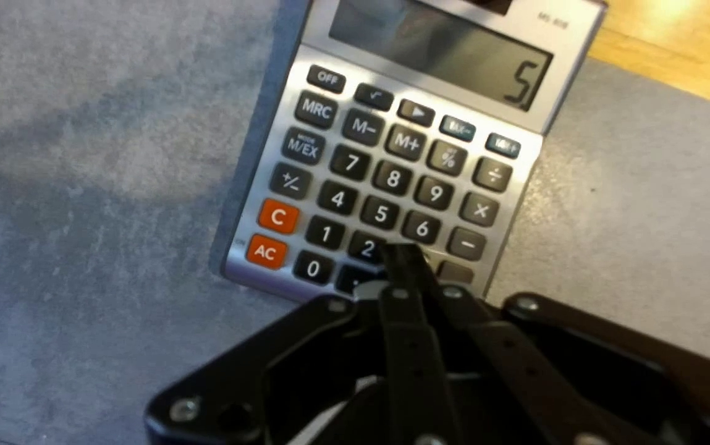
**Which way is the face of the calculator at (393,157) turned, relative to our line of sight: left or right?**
Right.

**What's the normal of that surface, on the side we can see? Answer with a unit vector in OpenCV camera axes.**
[0.15, 0.06, -0.99]

